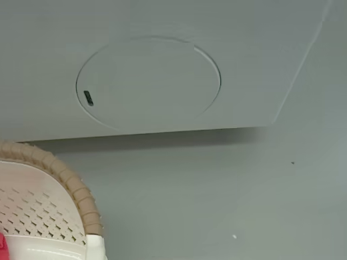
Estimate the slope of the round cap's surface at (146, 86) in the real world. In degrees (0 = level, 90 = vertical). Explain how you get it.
Normal (right, down, forward): (-0.02, 0.81, -0.58)
Up: (-0.07, -0.57, -0.82)
Result: 89°
